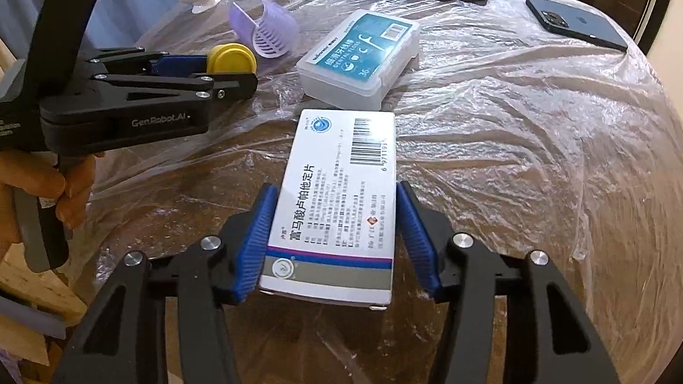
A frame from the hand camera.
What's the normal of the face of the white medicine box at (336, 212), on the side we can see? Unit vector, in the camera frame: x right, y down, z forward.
(-0.05, -0.42, -0.91)
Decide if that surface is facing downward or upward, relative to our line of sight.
upward
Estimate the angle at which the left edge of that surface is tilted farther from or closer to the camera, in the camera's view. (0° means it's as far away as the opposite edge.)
farther from the camera by 4 degrees
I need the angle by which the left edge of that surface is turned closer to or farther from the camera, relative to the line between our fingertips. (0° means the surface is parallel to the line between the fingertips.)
farther from the camera by 4 degrees
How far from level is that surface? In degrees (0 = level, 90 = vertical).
4 degrees
